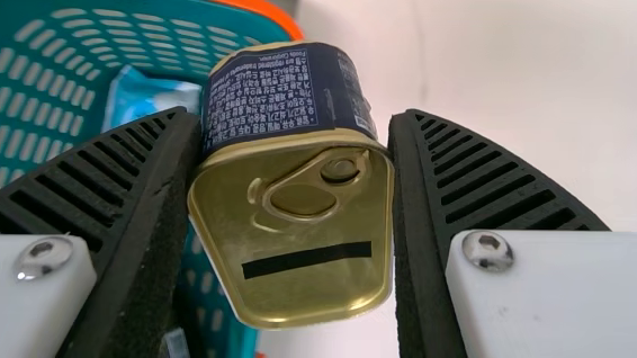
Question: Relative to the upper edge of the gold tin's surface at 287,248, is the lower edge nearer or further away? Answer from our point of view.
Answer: further away

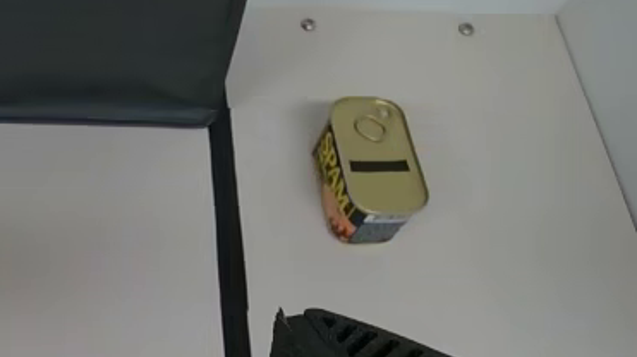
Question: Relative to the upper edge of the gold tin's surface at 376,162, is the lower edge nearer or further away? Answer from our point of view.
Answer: nearer

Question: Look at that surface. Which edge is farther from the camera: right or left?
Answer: right

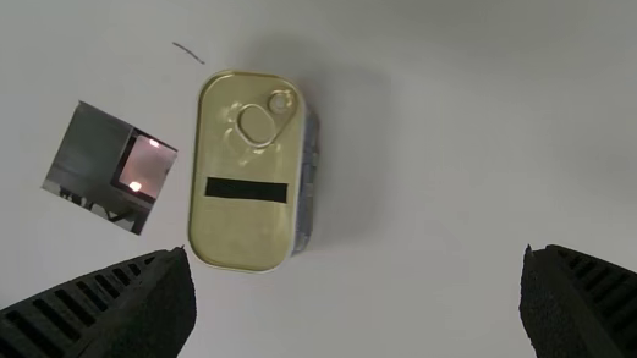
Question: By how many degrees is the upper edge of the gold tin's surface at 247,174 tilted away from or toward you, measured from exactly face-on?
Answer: away by 6 degrees

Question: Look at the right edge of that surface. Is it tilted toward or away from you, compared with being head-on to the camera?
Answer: toward

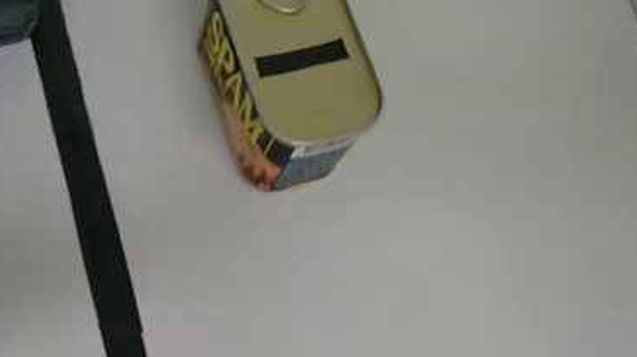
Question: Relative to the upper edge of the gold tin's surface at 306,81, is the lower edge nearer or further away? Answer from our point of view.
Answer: nearer

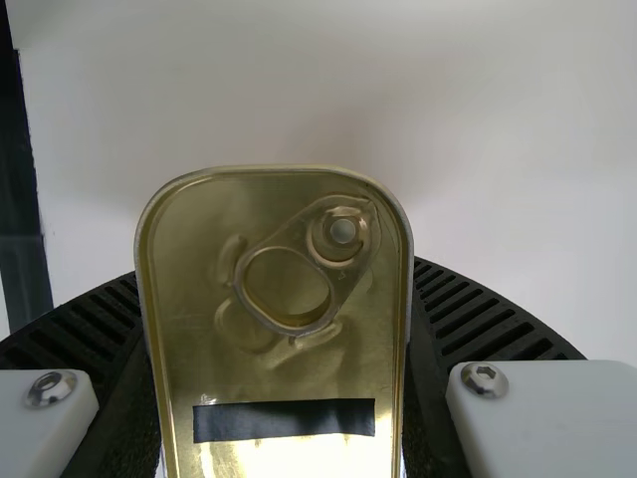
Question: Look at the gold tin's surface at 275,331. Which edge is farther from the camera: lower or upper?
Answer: lower

